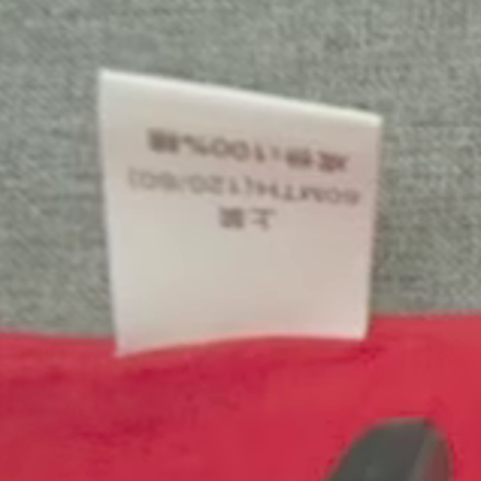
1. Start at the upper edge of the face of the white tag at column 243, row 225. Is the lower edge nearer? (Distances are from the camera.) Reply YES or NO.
NO
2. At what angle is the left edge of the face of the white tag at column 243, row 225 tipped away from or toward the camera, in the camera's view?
0°
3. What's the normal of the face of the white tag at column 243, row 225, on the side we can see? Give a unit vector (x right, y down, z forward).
(-0.01, 0.66, -0.75)
